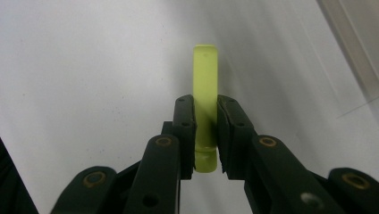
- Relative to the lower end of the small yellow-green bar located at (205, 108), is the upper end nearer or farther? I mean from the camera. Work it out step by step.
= Ends: upper (205, 44); lower (206, 172)
Axis, lower to upper (right, down, forward): x=-0.02, y=-0.99, z=-0.13
Result: nearer
